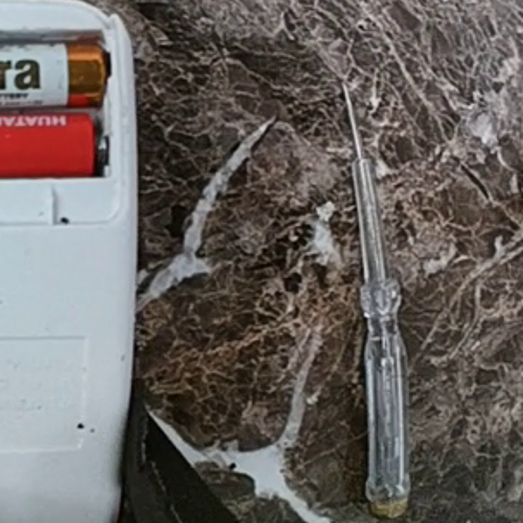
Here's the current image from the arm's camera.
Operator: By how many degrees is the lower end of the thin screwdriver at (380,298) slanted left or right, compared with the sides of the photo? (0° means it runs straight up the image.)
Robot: 5 deg right
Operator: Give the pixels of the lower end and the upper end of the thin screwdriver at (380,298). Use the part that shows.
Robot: (384,518) and (343,84)
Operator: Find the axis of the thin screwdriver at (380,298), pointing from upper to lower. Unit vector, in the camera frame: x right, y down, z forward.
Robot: [0.15, 0.99, 0.05]
